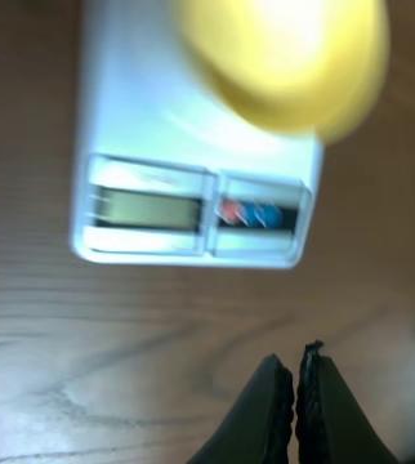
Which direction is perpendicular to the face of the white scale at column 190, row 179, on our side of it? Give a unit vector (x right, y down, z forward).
[0.35, 0.28, -0.89]

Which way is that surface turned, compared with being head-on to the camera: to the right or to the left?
right

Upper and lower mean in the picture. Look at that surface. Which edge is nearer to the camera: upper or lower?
upper

